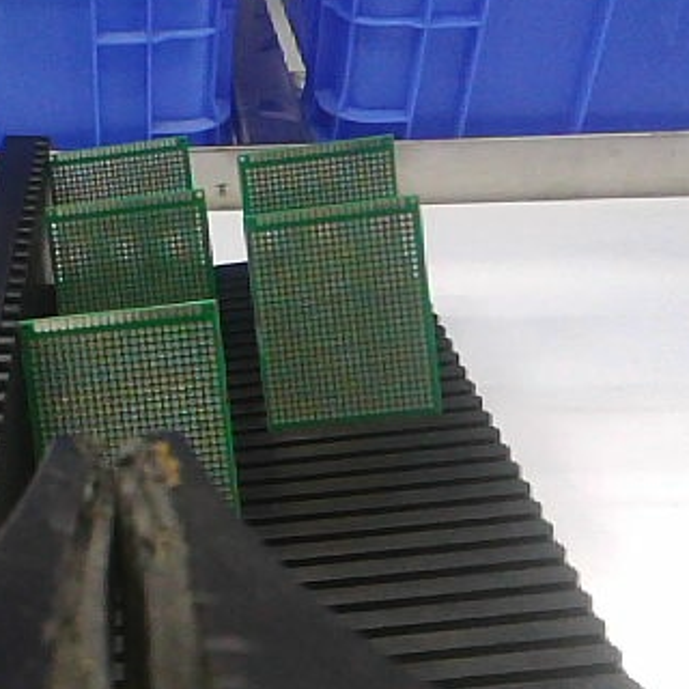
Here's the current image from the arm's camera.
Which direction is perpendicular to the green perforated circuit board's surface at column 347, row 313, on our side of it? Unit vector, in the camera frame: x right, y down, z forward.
[0.20, 0.17, -0.96]
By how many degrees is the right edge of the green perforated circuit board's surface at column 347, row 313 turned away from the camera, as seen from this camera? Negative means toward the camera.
12
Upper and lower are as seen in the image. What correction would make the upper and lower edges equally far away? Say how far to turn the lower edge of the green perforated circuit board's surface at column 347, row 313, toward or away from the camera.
Turn it 8° toward the camera
